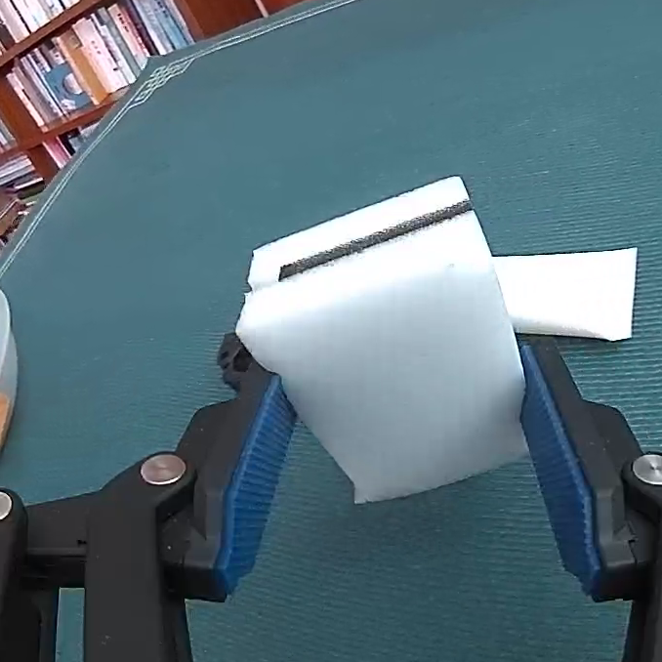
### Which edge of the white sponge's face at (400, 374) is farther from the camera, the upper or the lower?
Lower.

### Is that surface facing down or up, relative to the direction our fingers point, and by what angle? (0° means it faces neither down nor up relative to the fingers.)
Down by 10 degrees.

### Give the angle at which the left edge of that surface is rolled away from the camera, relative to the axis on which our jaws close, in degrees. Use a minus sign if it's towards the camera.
-3

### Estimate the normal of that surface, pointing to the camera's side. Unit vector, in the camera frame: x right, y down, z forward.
(-0.05, 0.61, -0.79)

